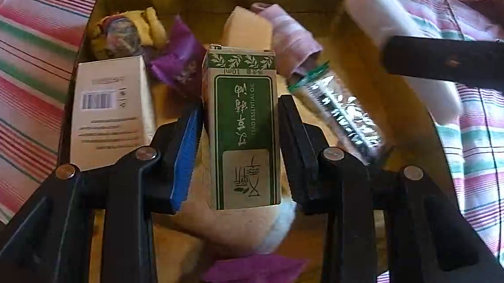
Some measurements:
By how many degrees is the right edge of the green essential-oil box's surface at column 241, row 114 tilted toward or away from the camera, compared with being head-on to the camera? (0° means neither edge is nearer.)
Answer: away from the camera by 12 degrees
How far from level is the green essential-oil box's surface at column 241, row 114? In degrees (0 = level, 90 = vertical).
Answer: 20 degrees
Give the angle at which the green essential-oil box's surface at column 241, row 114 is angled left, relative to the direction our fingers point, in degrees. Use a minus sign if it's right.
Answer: -14
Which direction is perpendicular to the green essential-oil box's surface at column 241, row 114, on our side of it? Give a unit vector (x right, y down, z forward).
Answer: (0.25, 0.03, -0.97)
